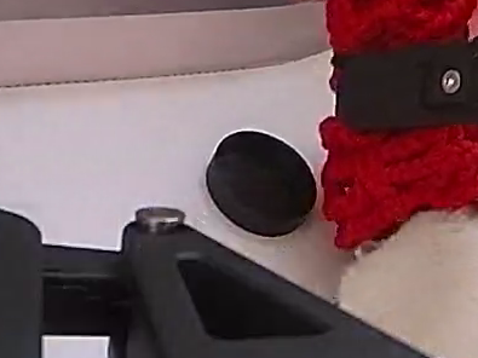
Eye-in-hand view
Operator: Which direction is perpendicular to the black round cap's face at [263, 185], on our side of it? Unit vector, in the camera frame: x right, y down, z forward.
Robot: (0.47, -0.53, -0.70)
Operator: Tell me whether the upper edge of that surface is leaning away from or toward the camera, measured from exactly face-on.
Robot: away
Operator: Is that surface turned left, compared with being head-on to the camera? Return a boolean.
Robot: false
